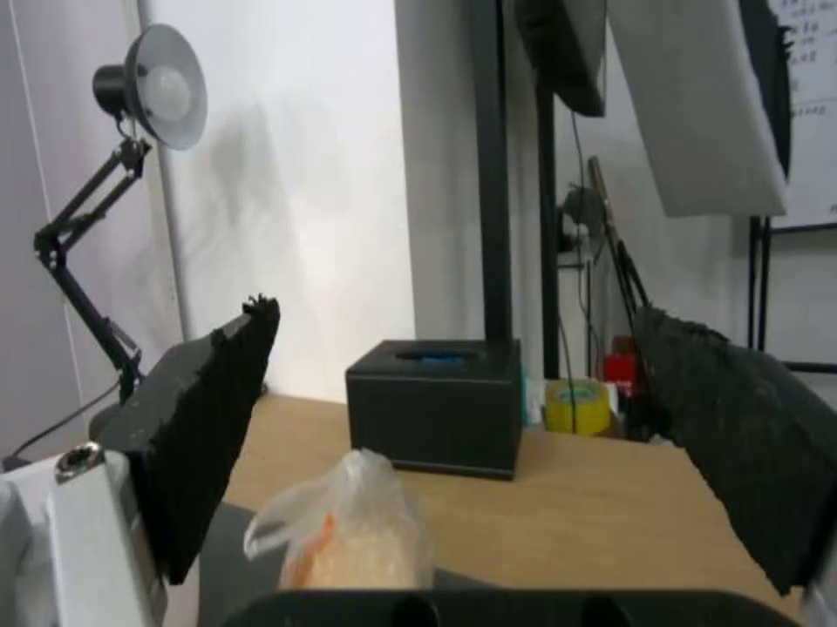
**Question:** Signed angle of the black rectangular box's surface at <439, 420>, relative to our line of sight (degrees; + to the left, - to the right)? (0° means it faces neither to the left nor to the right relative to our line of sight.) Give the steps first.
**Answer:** Normal (right, down, forward): x=-0.31, y=0.19, z=-0.93
Result: 17

